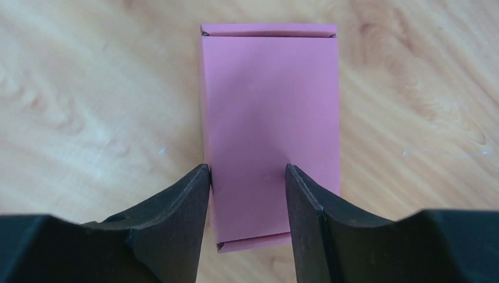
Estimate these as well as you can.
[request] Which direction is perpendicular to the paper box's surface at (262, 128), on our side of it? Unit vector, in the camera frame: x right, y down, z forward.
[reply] (0.21, 0.09, -0.97)
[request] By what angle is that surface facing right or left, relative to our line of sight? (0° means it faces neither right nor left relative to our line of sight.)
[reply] right by 15 degrees
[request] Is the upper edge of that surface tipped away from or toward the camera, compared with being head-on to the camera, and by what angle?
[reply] toward the camera by 2 degrees
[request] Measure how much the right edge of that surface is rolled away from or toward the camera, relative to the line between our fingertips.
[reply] away from the camera by 13 degrees
